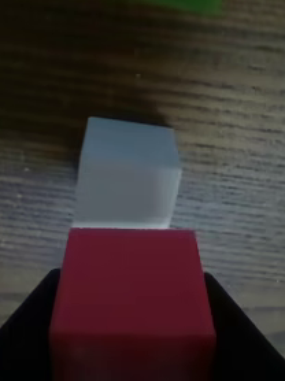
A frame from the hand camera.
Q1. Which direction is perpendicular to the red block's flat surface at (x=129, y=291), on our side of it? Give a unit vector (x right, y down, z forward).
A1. (0.06, -0.80, -0.60)

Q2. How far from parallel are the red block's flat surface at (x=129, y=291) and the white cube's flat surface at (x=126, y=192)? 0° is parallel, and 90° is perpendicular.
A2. 81 degrees

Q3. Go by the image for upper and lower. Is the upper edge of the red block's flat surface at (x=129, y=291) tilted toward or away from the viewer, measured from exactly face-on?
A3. away from the viewer

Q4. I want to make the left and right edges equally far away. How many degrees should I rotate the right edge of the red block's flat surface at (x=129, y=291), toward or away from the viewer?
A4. turn it toward the viewer by 3 degrees

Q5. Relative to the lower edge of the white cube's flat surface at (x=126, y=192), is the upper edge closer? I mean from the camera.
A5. yes

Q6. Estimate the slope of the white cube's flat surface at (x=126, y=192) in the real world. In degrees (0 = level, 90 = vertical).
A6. 4 degrees

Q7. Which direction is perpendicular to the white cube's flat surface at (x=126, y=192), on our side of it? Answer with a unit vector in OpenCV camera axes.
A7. (-0.02, 0.46, -0.89)

